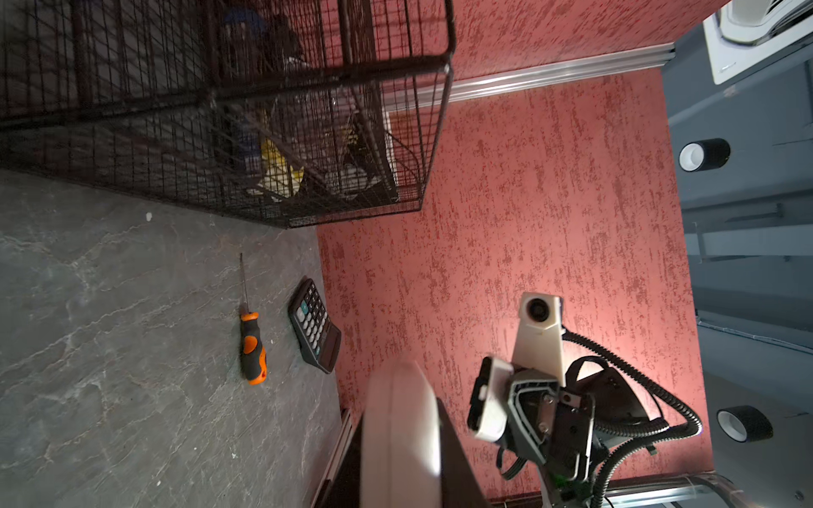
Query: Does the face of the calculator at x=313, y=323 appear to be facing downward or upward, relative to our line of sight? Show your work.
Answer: Normal (right, down, forward): x=0.96, y=-0.27, z=-0.10
Result: up
